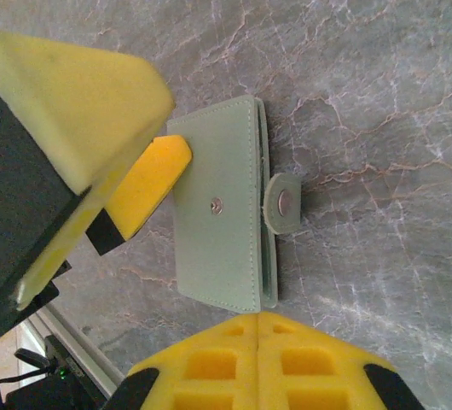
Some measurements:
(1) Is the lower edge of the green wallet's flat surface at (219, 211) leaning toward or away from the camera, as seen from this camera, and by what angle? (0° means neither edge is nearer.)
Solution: Away from the camera by 3 deg.
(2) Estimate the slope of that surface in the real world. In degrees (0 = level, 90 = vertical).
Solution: 4 deg.
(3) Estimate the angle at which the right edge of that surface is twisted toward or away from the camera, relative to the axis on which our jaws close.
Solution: Toward the camera by 43 deg.
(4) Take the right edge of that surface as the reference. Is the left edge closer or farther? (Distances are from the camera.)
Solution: Farther.
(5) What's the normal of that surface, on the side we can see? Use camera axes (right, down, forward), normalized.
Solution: (-0.75, 0.03, -0.66)
